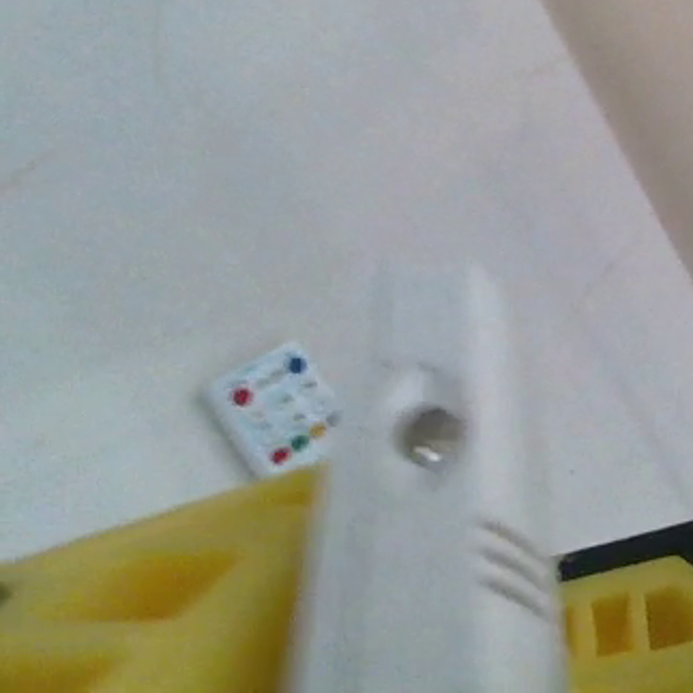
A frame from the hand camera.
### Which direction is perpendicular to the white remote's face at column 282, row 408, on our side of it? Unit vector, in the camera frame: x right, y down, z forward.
(0.41, -0.35, -0.85)

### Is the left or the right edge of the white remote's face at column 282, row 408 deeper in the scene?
right

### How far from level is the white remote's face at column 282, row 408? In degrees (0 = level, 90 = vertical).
4°

